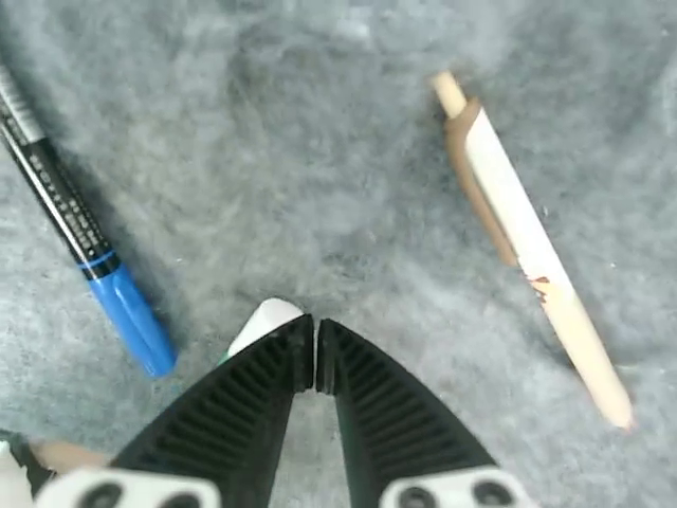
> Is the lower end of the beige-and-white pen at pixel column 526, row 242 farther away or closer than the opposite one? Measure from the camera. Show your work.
Ends: lower column 628, row 428; upper column 434, row 76
Axis, upper to lower (right, down, forward): [0.57, 0.73, 0.39]
Result: farther away
